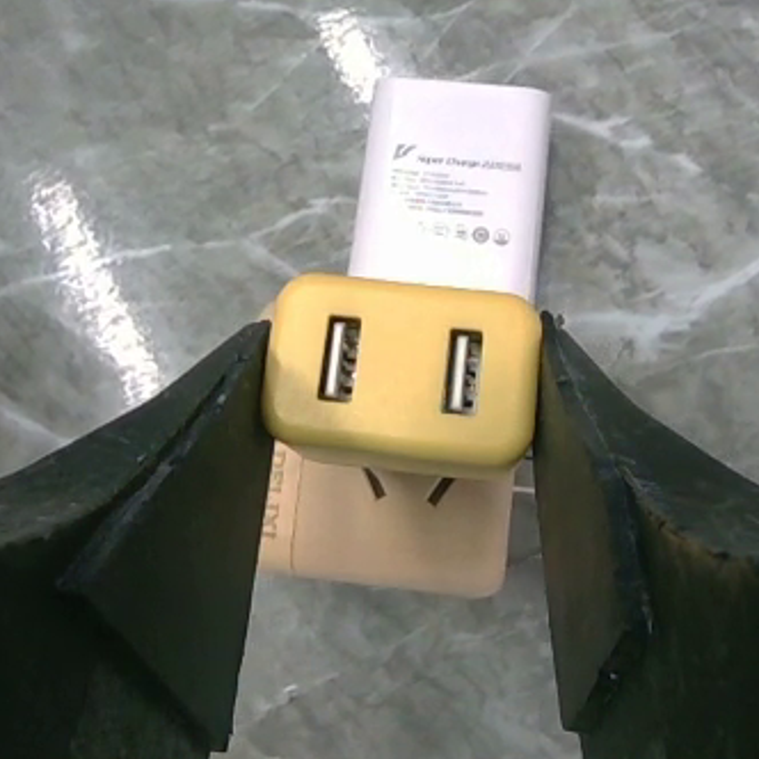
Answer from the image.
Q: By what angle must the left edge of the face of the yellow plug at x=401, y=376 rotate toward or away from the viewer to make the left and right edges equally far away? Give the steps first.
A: Normal (right, down, forward): x=-0.09, y=-0.15, z=-0.98
Result: Turn it toward the viewer by 4 degrees
